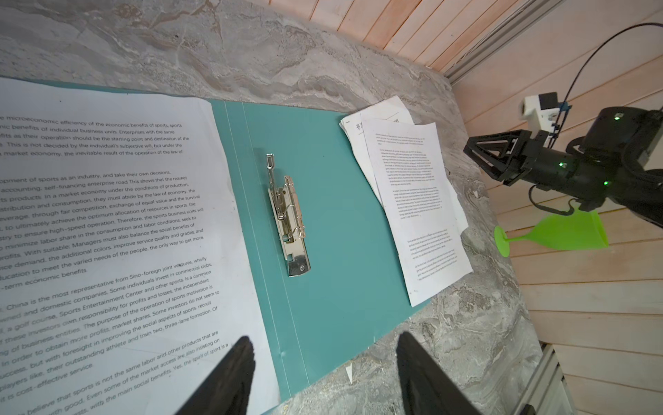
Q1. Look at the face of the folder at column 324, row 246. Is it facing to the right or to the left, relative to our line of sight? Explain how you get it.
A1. Normal (right, down, forward): [0.54, -0.28, -0.79]
Result: Right.

